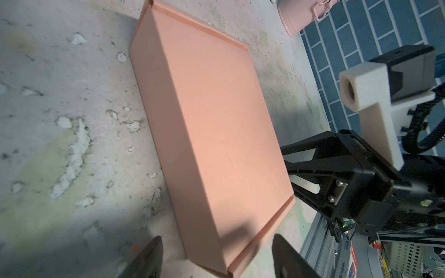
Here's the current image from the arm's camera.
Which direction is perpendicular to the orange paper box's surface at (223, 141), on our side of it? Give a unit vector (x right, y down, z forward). x=0.67, y=-0.32, z=-0.67
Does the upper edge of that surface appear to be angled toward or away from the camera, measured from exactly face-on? Away.
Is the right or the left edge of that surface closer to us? The left edge.
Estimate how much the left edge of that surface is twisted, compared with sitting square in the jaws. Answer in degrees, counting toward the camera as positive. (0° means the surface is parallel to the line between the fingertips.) 40
